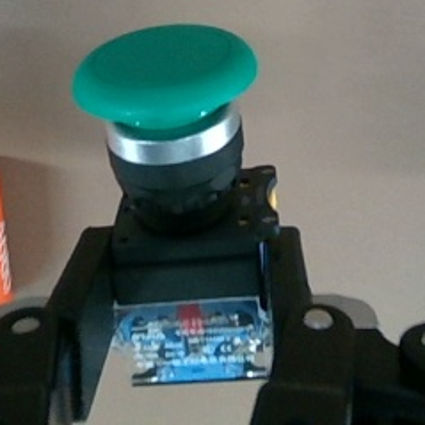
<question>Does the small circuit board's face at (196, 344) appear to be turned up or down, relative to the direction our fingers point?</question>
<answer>Down.</answer>
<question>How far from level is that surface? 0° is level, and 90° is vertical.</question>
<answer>4°.</answer>
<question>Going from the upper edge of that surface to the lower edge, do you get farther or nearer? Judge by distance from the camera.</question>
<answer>Farther.</answer>
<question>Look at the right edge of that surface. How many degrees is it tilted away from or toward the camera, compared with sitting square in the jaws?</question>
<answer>0°.</answer>
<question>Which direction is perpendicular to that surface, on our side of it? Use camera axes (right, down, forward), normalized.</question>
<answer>(-0.03, 0.59, -0.81)</answer>
